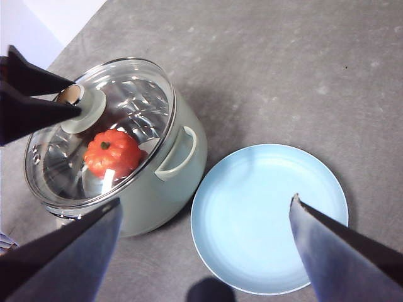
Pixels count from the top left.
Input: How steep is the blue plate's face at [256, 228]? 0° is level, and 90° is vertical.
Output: 1°.
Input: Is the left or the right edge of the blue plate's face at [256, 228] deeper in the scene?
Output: The left edge.
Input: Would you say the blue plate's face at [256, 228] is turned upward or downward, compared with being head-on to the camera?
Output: Up.
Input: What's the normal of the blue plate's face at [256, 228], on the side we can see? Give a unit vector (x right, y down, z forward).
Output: [-0.37, -0.51, -0.77]
